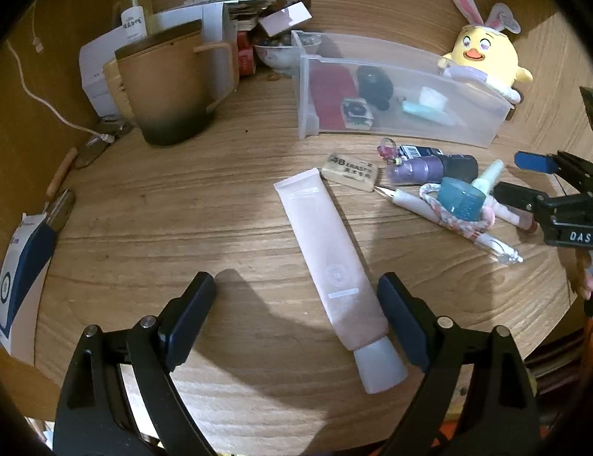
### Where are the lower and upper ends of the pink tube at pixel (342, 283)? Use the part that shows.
(386, 390) and (294, 174)

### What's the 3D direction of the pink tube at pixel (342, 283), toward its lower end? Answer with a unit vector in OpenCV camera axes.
[0.30, 0.80, -0.52]

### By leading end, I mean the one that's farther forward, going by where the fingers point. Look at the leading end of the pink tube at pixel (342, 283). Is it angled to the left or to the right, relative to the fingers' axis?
to the left

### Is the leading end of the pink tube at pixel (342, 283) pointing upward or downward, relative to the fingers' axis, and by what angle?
upward by 38°

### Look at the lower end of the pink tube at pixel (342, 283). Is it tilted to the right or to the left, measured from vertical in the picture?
to the right

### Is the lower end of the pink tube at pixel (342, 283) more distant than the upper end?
no

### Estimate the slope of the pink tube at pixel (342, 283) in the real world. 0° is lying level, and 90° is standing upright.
0°

